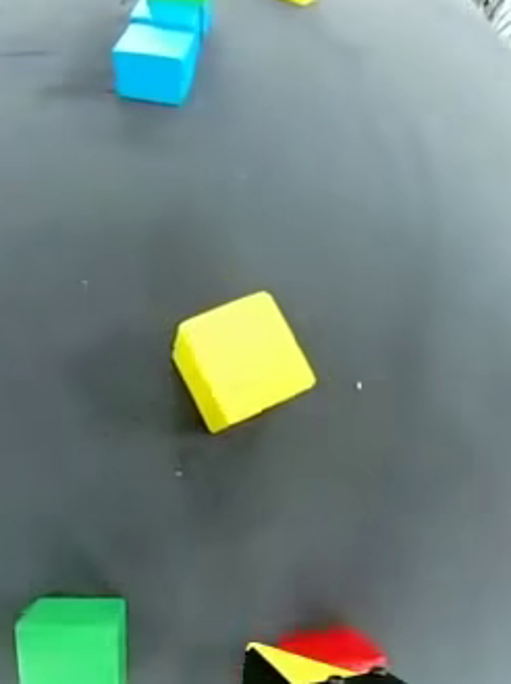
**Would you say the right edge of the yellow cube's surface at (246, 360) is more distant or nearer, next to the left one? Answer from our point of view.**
more distant

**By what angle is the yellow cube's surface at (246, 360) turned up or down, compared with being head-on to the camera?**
16° up

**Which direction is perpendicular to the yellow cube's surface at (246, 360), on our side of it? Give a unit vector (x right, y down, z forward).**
x=0.26, y=-0.30, z=-0.92

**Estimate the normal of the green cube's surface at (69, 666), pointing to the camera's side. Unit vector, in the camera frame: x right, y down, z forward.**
x=0.27, y=-0.30, z=-0.92

